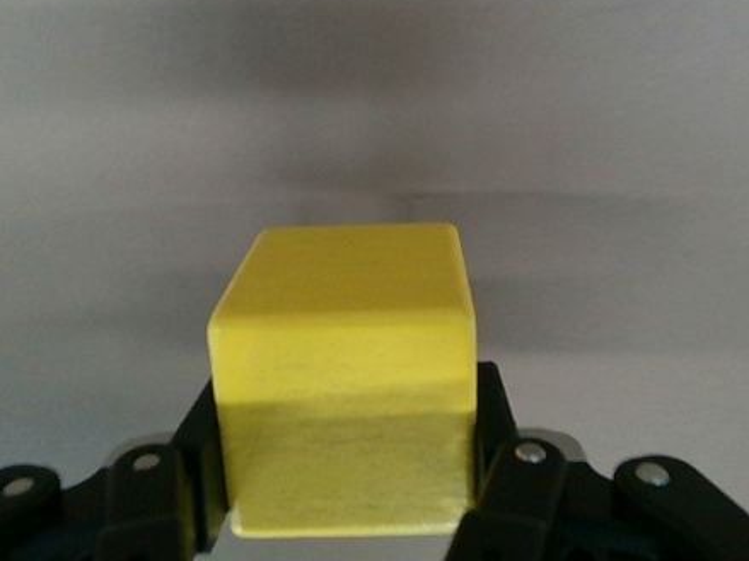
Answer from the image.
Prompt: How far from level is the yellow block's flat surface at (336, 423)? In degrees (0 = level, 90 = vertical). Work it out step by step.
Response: Normal (right, down, forward): x=-0.07, y=0.35, z=-0.93
Up: x=-0.13, y=0.48, z=-0.87
Result: 9 degrees

